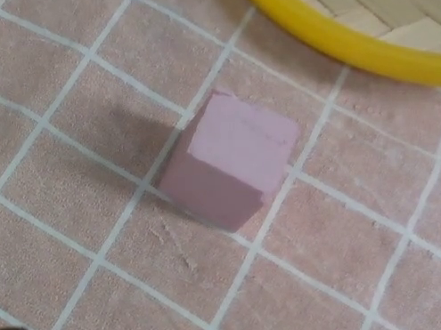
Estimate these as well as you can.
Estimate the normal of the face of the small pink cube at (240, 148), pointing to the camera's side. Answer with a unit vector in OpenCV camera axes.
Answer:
(0.37, -0.47, -0.80)
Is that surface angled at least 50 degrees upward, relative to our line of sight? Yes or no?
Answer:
no
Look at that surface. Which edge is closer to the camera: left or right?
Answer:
left
